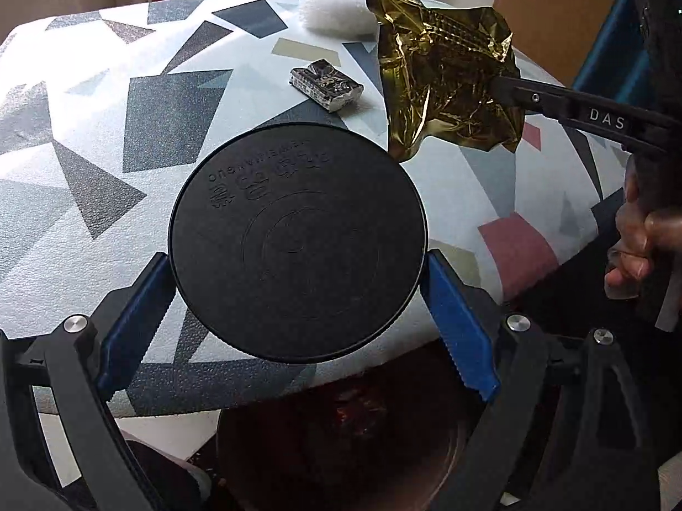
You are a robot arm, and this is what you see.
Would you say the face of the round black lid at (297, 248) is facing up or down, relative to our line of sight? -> Up
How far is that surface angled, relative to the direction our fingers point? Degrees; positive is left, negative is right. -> 5
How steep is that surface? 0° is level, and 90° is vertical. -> 16 deg
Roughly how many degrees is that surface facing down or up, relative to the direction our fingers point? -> 45 deg up
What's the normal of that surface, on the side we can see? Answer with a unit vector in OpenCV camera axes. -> [0.08, -0.23, -0.97]
